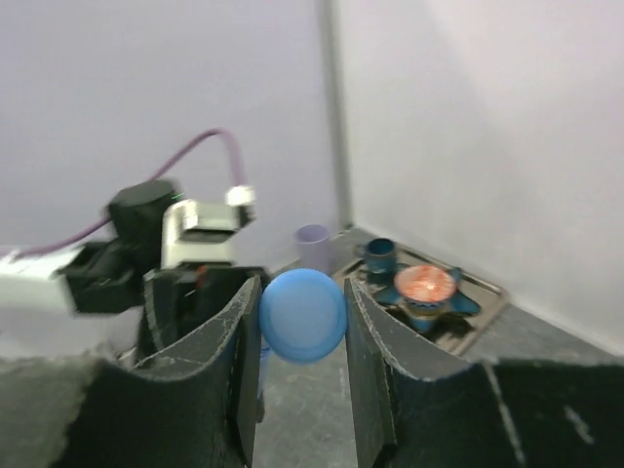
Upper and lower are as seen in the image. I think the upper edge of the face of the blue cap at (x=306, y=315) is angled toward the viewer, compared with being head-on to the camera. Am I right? No.
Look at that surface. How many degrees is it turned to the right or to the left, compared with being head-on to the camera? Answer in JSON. {"direction": "right", "degrees": 5}
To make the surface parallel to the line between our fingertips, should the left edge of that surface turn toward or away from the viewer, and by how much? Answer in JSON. {"turn": "away", "degrees": 5}
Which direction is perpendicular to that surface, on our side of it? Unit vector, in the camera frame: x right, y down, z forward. x=0.10, y=-0.37, z=-0.93
